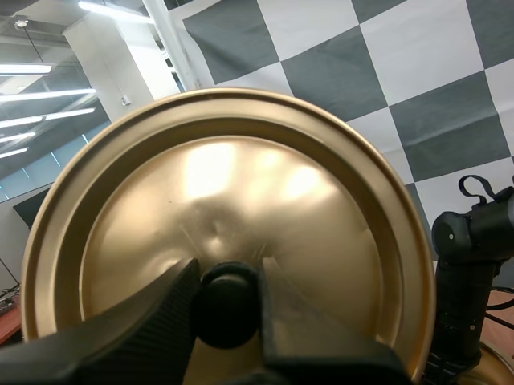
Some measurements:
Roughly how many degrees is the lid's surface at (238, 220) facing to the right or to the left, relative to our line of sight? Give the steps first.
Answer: Normal (right, down, forward): [-0.04, -0.11, -0.99]
Result: 6 degrees left
